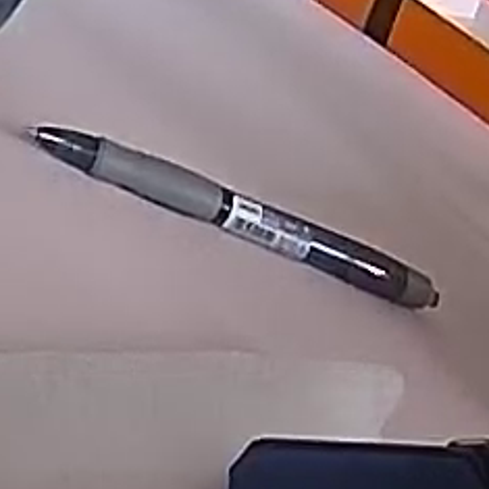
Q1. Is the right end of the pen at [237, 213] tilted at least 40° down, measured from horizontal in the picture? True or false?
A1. false

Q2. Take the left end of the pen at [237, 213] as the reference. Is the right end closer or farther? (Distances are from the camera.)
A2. farther

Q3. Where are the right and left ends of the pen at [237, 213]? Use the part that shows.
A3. [436, 299] and [34, 133]

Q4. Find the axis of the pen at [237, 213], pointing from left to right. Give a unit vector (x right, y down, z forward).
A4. x=0.84, y=0.31, z=0.45

